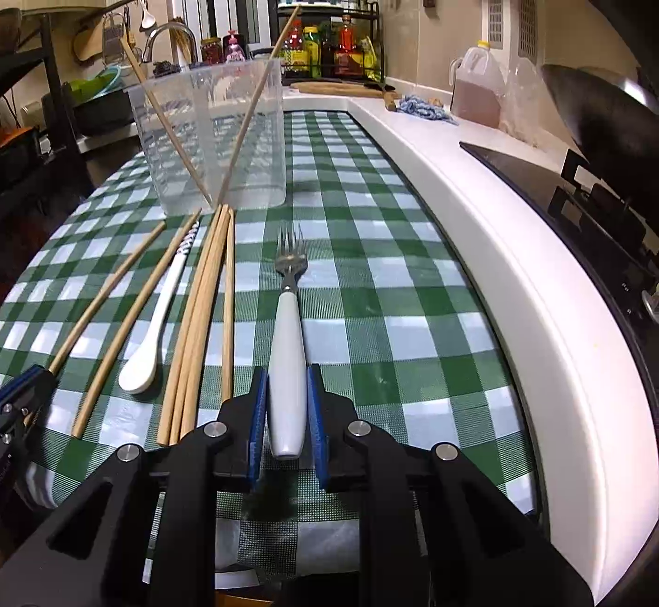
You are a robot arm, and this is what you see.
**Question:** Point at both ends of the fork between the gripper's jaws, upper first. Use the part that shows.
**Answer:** (291, 226) and (286, 458)

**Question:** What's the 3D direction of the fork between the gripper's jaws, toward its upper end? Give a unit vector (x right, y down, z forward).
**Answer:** (-0.10, -0.58, 0.81)

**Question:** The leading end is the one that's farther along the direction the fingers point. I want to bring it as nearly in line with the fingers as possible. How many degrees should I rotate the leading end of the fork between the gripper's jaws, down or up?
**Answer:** turn it down by 21°

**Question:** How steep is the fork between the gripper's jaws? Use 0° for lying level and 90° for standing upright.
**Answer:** 13°

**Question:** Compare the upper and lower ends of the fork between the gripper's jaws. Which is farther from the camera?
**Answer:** upper

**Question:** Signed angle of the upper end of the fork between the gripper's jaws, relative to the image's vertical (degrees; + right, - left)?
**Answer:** 1

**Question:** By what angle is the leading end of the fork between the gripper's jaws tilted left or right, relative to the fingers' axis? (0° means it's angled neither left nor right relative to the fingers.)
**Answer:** right by 1°

